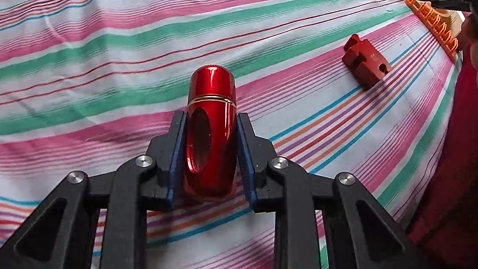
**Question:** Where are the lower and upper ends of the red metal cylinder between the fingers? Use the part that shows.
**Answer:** (210,198) and (212,65)

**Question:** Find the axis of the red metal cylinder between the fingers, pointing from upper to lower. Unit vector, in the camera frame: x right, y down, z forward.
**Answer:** x=0.04, y=0.94, z=-0.33

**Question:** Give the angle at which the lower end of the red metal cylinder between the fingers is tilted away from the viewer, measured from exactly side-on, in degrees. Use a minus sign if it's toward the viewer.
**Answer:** -22

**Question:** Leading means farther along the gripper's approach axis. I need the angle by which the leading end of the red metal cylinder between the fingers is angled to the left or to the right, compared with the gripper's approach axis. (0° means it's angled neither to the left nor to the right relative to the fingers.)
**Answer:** to the right by 2 degrees

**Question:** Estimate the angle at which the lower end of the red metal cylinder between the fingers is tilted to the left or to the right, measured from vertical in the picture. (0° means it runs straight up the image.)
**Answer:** to the left by 1 degree

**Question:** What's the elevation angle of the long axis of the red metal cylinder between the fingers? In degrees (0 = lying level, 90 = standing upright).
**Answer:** 2 degrees

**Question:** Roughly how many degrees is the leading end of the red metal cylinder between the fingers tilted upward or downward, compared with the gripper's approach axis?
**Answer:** upward by 37 degrees

